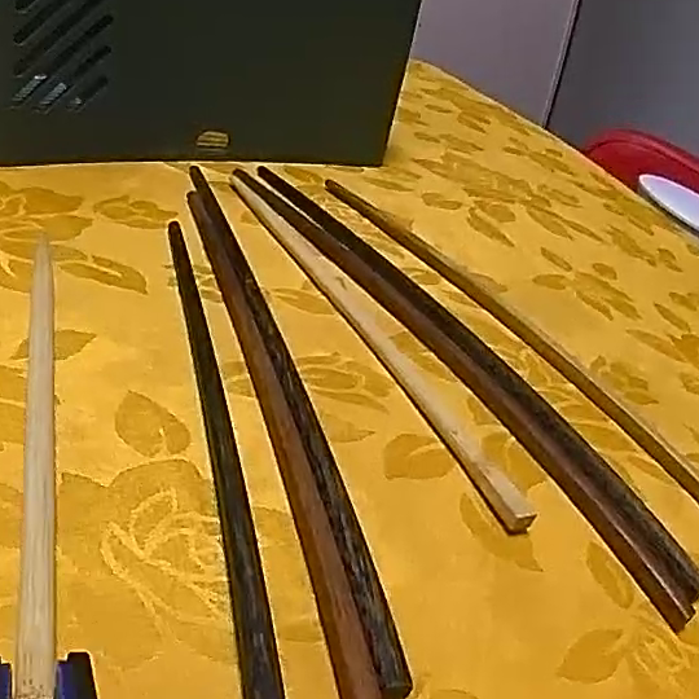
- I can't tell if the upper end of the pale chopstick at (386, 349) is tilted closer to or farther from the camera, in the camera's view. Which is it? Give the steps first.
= Ends: upper (232, 180); lower (524, 531)
Axis, lower to upper (right, down, forward): [-0.46, -0.57, 0.68]
Result: farther
